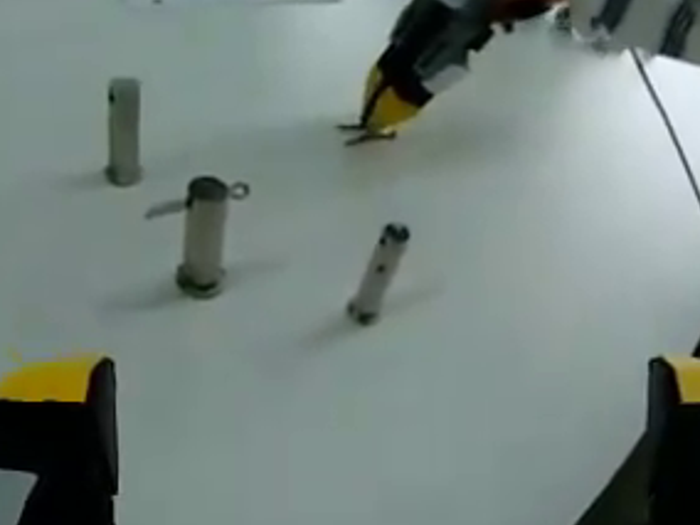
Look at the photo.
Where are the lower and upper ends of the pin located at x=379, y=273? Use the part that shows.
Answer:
x=357, y=321 and x=400, y=224
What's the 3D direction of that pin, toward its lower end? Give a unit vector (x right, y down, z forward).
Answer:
[-0.25, 0.68, 0.69]
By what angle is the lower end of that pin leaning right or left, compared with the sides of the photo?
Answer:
24° left
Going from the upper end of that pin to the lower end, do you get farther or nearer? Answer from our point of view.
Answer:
farther
